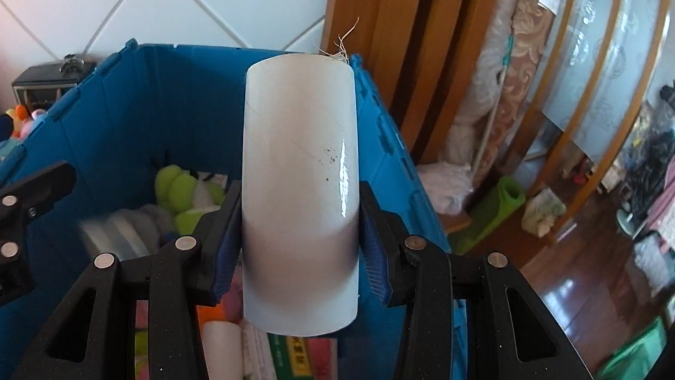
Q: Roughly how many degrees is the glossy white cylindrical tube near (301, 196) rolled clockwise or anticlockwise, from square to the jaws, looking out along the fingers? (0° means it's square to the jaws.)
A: 0 deg
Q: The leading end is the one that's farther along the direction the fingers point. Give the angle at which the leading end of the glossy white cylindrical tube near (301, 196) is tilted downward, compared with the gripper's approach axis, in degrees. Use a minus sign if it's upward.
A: -63
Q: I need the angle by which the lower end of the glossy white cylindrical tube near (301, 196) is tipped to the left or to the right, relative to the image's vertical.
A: 0 deg
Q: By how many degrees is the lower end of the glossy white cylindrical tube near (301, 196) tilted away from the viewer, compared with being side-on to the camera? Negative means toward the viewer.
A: 6
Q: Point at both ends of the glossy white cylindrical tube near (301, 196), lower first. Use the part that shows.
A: (301, 336) and (302, 53)
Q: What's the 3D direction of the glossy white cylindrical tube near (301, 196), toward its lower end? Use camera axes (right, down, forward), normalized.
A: x=0.00, y=1.00, z=0.06
